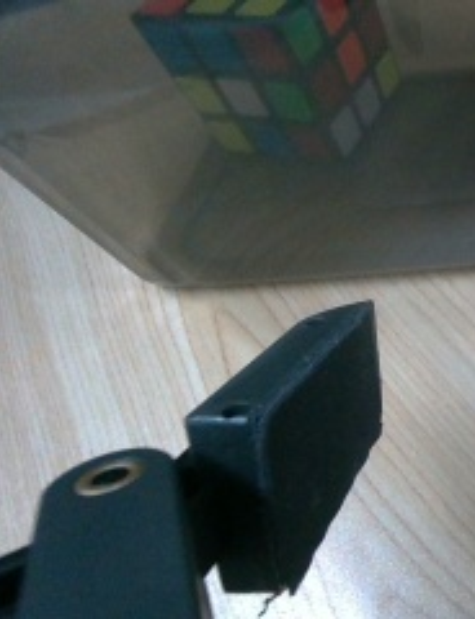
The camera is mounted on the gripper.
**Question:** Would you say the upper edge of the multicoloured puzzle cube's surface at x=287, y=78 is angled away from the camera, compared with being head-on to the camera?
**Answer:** No

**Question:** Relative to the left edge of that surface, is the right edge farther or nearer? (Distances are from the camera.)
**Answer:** Nearer

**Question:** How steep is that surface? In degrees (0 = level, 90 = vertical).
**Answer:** 84°

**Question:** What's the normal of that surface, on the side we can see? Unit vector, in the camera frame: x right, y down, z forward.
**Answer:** x=-0.19, y=0.85, z=-0.49

